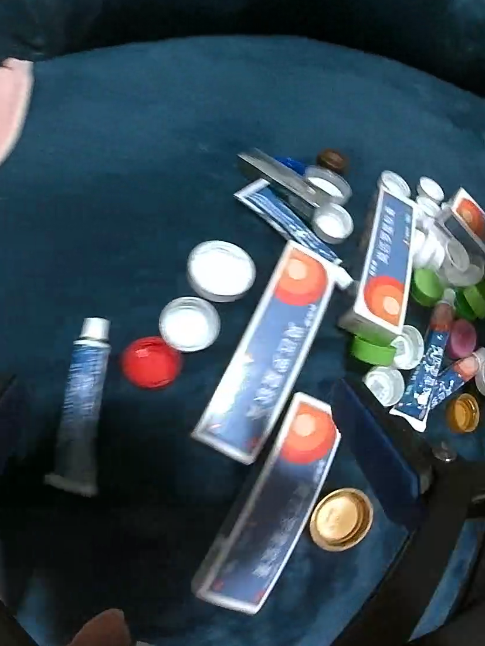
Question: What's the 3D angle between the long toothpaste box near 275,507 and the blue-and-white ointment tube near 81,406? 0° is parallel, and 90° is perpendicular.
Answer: 25°.

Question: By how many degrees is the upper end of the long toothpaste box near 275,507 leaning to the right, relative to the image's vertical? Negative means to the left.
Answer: 29

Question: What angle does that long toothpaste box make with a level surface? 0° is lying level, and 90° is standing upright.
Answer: 0°.

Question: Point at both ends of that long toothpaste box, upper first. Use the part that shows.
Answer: 325,401 and 213,605

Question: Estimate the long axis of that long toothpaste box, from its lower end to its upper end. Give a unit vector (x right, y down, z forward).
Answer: x=0.42, y=-0.81, z=0.41

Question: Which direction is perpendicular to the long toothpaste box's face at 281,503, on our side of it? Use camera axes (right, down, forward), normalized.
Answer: x=0.24, y=-0.35, z=-0.90

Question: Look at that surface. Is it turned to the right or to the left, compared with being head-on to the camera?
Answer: Right.

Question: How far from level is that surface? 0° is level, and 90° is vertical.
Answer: 2°.

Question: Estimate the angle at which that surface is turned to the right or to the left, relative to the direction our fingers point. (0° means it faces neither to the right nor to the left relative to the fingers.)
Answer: Right by 6°.

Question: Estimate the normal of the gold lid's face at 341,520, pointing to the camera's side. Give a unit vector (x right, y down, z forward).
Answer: x=0.18, y=-0.34, z=-0.92

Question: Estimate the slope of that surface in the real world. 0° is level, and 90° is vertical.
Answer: 2°.

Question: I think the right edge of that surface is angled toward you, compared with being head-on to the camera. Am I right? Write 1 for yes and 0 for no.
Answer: 0

